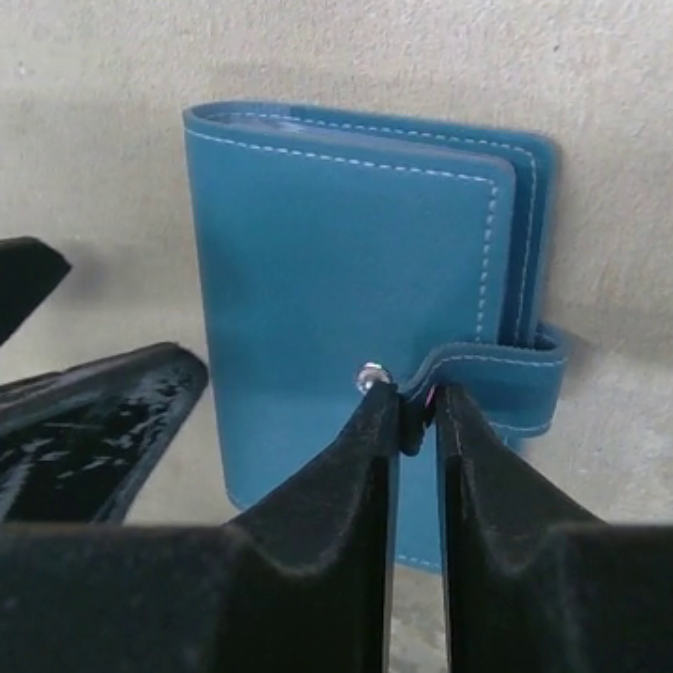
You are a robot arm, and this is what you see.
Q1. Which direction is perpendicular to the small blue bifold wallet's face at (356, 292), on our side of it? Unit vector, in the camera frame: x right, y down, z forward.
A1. (-0.43, 0.47, -0.77)

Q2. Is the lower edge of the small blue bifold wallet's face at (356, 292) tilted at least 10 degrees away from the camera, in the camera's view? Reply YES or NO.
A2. YES

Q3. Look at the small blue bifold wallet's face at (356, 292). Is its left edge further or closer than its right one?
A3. Further.

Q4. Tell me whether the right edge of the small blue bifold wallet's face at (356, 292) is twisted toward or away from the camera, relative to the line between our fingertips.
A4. Toward the camera.

